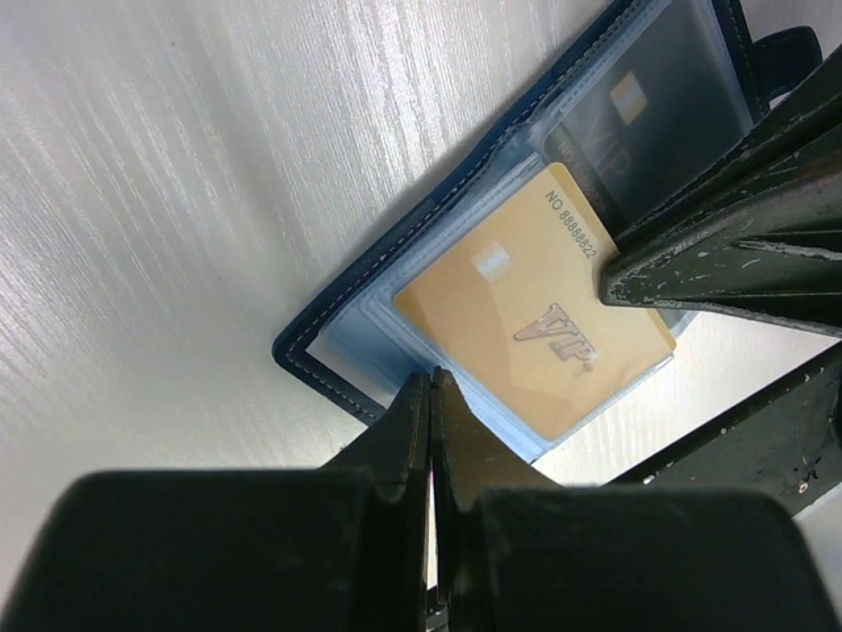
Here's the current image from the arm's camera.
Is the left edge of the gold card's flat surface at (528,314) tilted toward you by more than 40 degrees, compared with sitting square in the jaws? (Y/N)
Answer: N
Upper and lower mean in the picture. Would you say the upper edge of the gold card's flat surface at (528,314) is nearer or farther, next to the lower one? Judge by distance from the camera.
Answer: nearer
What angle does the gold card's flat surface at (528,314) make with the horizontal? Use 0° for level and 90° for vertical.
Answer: 6 degrees
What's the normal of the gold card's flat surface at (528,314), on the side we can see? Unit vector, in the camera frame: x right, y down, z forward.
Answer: x=0.28, y=0.44, z=-0.85
